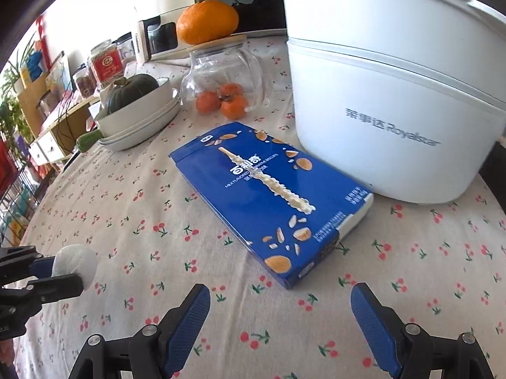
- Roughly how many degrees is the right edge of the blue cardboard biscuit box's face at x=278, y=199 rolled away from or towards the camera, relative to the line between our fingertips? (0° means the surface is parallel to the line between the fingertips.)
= 4° towards
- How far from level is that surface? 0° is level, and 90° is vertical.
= 0°
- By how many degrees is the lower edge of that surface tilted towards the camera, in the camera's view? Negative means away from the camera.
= 42
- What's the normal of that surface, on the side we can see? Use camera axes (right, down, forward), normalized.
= (-0.17, -0.70, -0.70)
